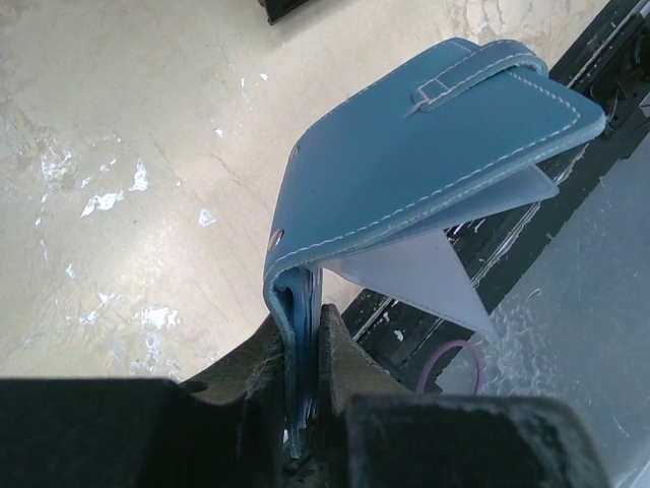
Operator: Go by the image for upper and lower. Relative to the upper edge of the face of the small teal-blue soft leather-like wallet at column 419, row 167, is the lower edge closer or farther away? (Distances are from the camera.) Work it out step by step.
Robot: Normal (right, down, forward): x=-0.49, y=-0.64, z=-0.59
Result: Closer
